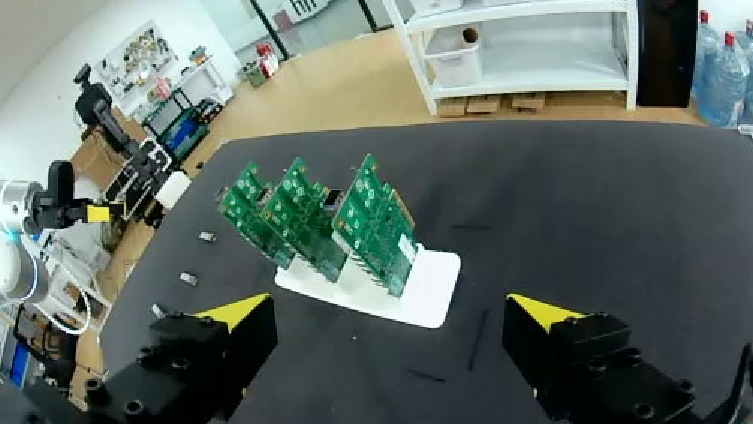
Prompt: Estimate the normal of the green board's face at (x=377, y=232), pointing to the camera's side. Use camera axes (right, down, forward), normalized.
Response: (0.83, 0.09, -0.55)

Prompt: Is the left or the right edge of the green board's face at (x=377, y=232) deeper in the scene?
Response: Right.

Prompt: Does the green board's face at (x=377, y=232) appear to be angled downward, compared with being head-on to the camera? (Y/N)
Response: Y

